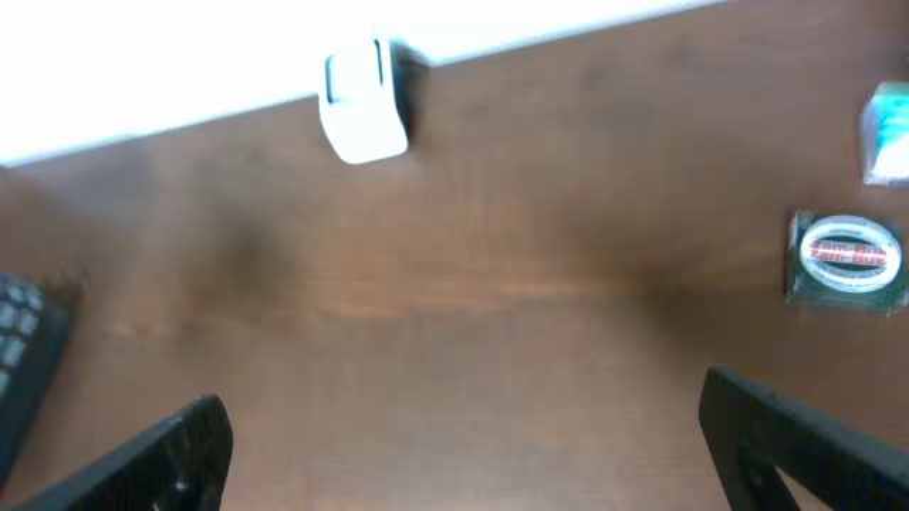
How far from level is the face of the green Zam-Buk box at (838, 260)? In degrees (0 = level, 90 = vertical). 1 degree
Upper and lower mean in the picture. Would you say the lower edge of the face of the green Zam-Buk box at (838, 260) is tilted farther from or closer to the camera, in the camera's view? closer
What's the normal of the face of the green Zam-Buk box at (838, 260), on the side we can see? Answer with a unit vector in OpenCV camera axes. [-0.31, -0.47, -0.83]
